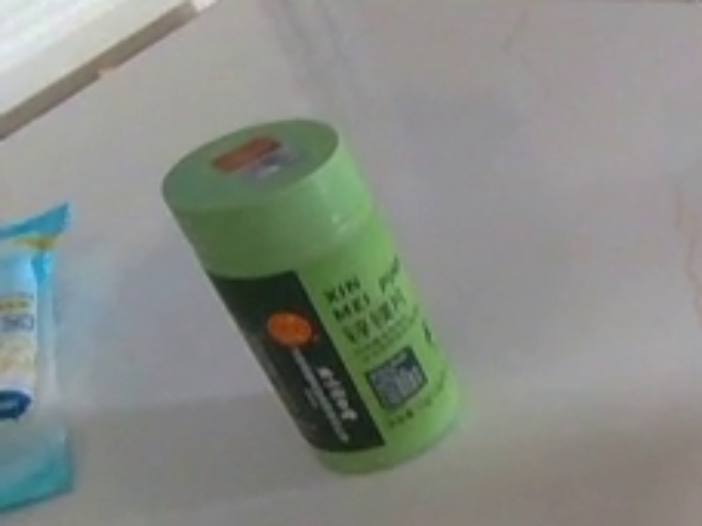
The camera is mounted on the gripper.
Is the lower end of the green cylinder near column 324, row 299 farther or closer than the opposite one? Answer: farther
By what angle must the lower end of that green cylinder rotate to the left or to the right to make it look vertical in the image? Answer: turn it to the left by 28°
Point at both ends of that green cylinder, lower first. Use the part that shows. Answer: column 409, row 457 and column 235, row 132
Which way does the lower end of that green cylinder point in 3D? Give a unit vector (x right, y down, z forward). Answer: x=0.37, y=0.81, z=0.46
